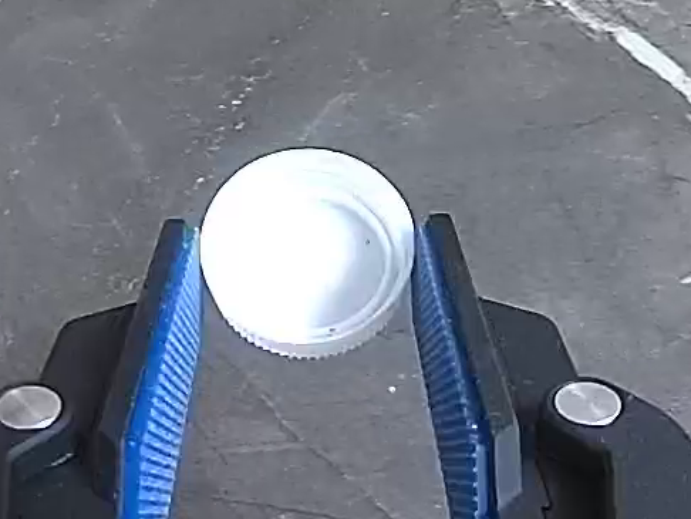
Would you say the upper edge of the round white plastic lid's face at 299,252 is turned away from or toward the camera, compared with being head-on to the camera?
Away

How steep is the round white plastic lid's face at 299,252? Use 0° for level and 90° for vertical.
17 deg

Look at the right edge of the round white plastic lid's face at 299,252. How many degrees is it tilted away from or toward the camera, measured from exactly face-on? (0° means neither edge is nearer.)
3 deg toward

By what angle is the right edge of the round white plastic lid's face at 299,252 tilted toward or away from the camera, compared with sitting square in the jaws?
2 deg toward

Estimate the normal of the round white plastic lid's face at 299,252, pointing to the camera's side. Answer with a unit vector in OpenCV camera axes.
(0.00, -0.26, -0.97)

